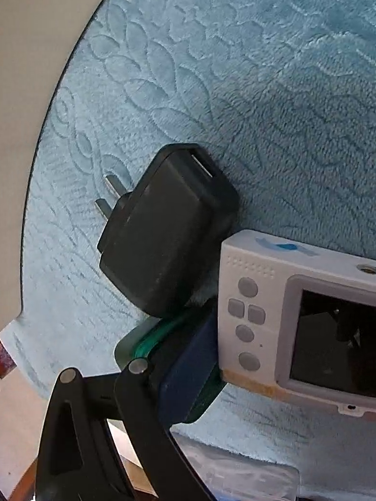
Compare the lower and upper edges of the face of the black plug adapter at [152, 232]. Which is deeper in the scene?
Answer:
the lower edge
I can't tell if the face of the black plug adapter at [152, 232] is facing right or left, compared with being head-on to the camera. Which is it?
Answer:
left
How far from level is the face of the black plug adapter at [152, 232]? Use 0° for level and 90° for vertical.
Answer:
6 degrees
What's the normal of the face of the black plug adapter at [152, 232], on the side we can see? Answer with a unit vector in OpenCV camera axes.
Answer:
(-0.52, 0.22, -0.83)
